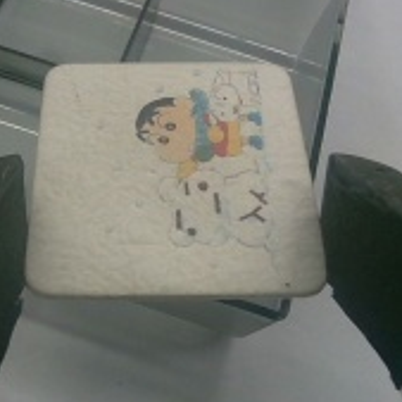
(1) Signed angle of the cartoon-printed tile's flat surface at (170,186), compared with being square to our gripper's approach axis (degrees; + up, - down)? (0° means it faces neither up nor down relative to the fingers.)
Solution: 44
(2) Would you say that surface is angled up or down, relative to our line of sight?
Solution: up
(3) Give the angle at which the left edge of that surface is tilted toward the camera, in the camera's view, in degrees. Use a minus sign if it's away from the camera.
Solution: 4
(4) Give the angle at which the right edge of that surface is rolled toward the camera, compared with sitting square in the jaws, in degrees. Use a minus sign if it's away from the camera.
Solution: 0
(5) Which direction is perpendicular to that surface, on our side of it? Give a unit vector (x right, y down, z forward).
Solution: (0.12, -0.43, -0.90)
